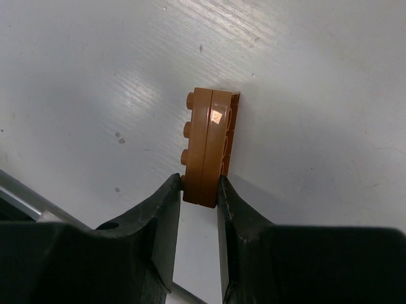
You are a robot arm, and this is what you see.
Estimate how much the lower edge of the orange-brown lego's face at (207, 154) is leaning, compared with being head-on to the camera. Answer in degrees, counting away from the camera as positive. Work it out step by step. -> Normal (right, down, forward): x=-0.24, y=0.18, z=-0.95
Result: 12
